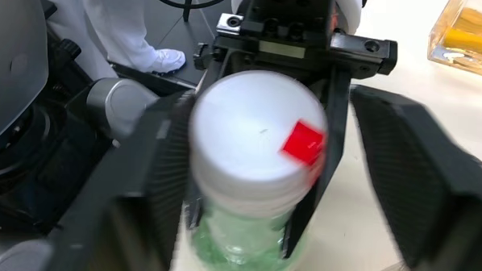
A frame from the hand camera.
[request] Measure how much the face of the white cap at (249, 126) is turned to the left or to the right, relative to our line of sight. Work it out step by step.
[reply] Normal (right, down, forward): (0.07, -0.49, -0.87)
Result: 6 degrees right
